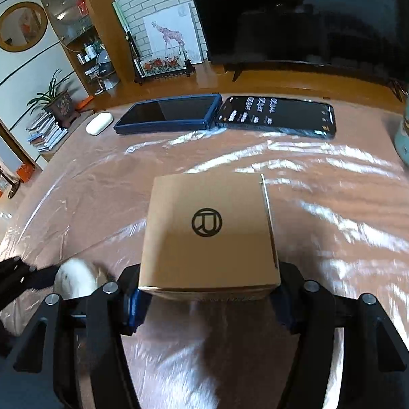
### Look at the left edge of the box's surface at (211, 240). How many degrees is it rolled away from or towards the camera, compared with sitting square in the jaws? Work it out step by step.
Normal (right, down, forward): [-0.10, -0.49, -0.87]
Line between the fingertips: [1.00, 0.00, -0.03]
Result: 5° away

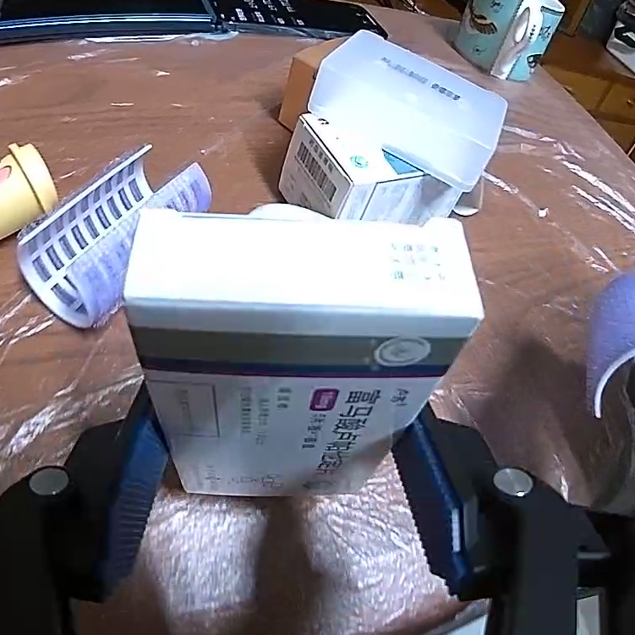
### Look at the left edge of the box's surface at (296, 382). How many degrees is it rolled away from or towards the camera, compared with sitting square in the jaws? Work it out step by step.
Normal (right, down, forward): [0.02, 0.83, -0.56]
Line between the fingertips: [1.00, 0.00, 0.09]
Result: 2° away

